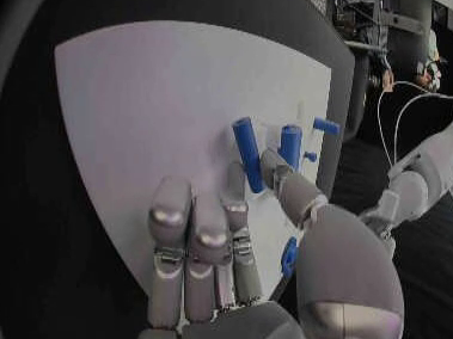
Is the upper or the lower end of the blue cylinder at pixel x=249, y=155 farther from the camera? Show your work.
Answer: Ends: upper x=241, y=118; lower x=258, y=192
Axis, lower to upper (right, down, forward): (-0.32, -0.78, -0.53)
Result: Lower.
